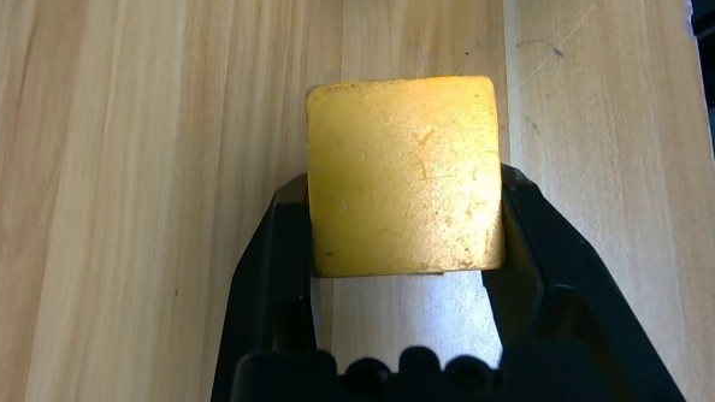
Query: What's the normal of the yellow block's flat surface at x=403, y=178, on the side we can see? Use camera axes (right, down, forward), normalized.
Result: (-0.01, -0.03, -1.00)
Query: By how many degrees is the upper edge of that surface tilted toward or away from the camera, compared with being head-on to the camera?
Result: away by 4 degrees
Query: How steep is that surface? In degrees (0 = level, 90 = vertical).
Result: 5 degrees
